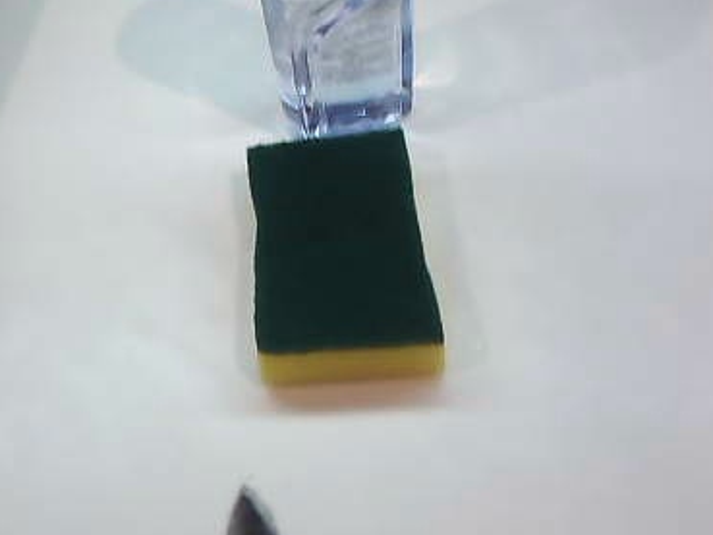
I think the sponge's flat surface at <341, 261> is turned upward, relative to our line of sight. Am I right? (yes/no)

yes

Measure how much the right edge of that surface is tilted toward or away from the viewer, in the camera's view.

3 deg toward

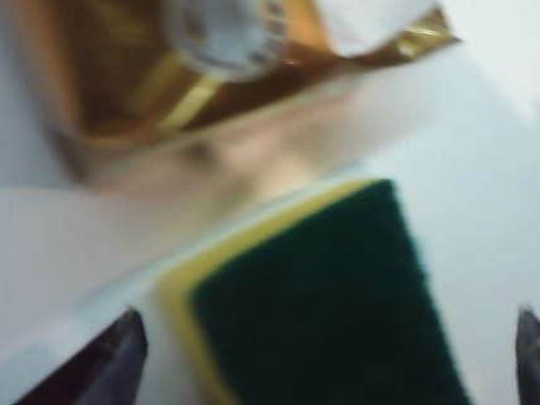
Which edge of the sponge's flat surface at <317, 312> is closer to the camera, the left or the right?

left

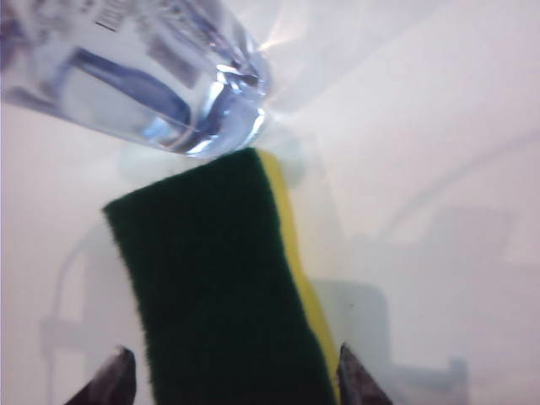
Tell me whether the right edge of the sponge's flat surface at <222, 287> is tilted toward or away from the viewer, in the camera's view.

toward

